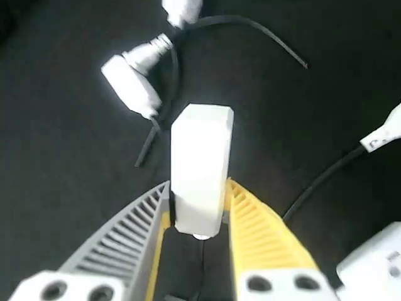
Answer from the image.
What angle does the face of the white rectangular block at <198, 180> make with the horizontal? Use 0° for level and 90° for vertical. 35 degrees
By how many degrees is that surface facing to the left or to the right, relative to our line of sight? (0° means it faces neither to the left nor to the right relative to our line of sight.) Left by 12 degrees
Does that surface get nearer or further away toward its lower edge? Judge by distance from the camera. Further away
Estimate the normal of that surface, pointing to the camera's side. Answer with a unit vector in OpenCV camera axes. (-0.17, 0.43, -0.89)
